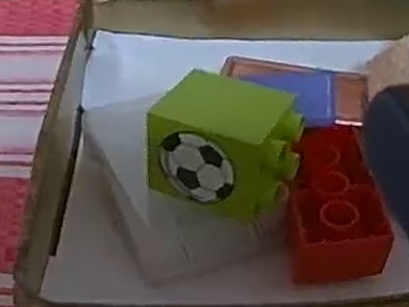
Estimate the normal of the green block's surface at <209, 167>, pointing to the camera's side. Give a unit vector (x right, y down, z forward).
(-0.43, 0.56, -0.71)
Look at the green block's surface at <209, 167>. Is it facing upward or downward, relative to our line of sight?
down
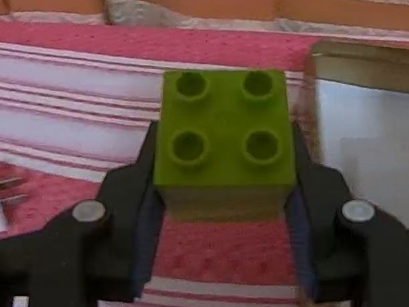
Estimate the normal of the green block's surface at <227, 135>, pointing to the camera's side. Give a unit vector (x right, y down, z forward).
(-0.09, -0.30, -0.95)
